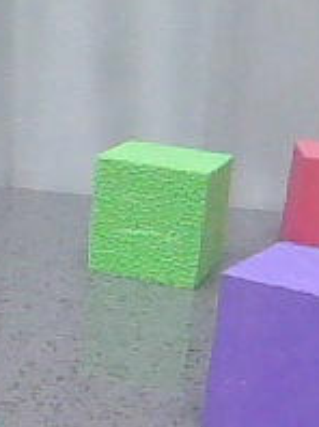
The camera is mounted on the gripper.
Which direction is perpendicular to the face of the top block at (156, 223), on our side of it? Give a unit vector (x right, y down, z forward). x=-0.30, y=0.21, z=-0.93
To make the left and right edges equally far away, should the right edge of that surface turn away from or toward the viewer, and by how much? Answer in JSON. {"turn": "away", "degrees": 18}
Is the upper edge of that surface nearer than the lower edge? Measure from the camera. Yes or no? yes
